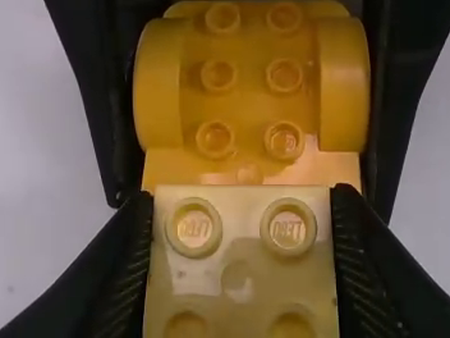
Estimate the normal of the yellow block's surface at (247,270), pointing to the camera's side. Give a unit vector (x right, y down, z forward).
[-0.10, -0.10, -0.99]
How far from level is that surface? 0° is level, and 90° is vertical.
8°.
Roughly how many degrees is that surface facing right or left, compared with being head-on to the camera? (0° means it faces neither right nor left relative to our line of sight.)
Left by 3°.
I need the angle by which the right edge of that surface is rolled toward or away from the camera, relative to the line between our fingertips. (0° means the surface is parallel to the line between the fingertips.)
Toward by 4°.
